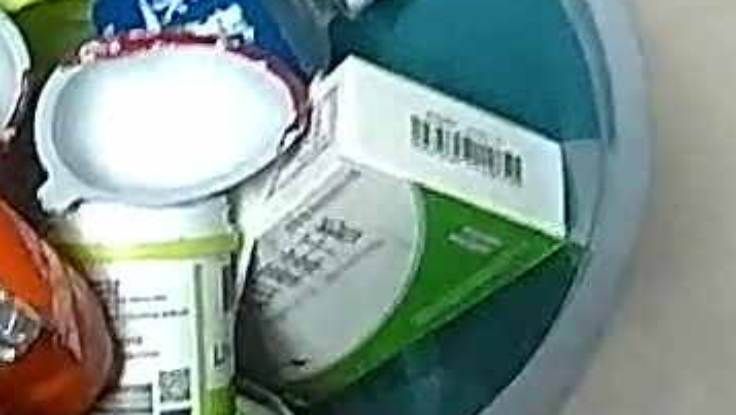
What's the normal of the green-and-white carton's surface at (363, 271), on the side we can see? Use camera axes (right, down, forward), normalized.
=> [-0.07, 0.84, -0.53]
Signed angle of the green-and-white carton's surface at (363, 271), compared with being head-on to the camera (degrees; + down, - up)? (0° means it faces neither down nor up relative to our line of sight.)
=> 61
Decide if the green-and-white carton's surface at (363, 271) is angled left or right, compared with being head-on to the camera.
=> left
